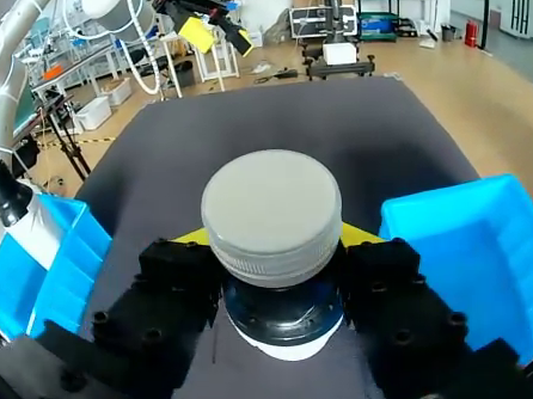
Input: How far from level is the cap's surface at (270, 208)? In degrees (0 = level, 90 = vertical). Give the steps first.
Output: Normal (right, down, forward): (-0.11, -0.50, -0.86)
Up: (-0.17, -0.65, -0.74)
Result: 11°
